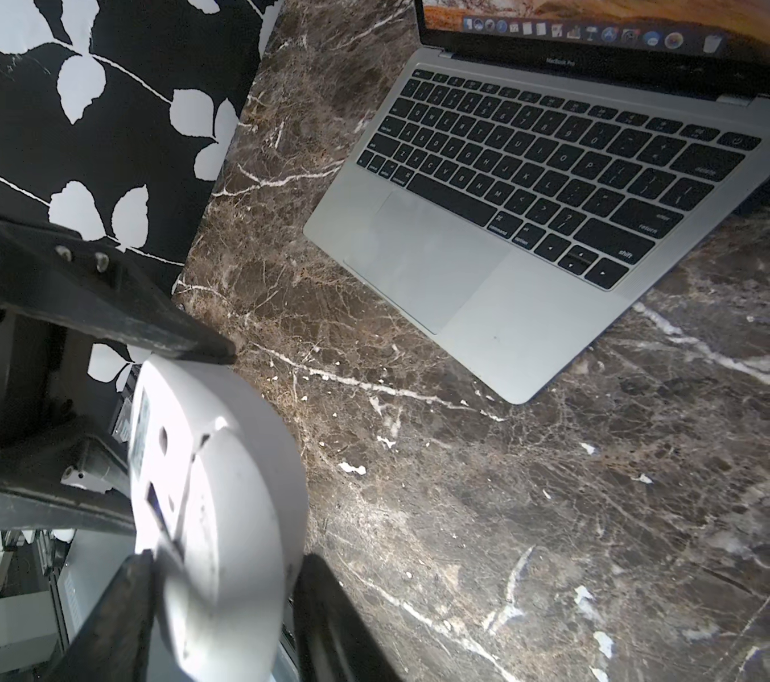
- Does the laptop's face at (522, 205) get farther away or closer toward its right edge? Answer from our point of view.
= Closer.
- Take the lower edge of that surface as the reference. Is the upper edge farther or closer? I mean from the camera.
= Farther.
